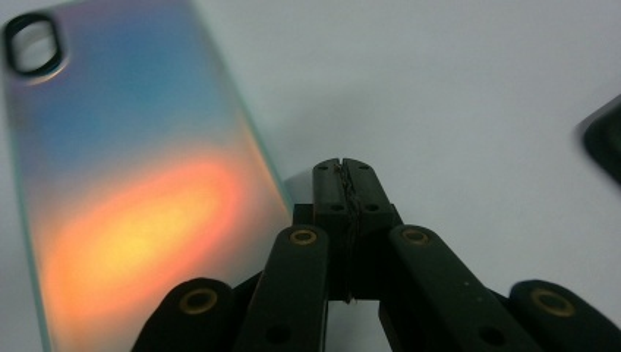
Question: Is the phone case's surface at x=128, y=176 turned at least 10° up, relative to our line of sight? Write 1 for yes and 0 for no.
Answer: 1

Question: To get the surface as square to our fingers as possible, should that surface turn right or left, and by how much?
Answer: turn it left by 6°

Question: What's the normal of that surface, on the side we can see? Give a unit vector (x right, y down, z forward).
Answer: [0.07, -0.37, -0.93]

